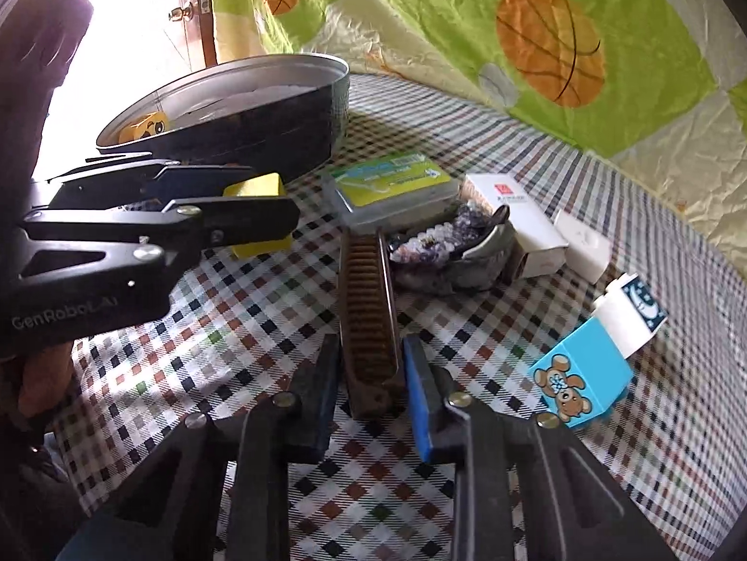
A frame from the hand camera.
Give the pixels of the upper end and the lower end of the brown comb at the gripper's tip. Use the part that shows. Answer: (361, 228) and (376, 418)
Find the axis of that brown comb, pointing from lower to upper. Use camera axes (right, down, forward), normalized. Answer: (-0.08, -0.83, 0.55)
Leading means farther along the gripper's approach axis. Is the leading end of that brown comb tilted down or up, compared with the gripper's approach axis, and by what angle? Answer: up by 39°
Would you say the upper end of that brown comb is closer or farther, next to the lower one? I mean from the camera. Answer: farther
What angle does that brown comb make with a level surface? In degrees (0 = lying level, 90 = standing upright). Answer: 3°
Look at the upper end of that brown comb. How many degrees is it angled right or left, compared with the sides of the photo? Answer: left by 5°
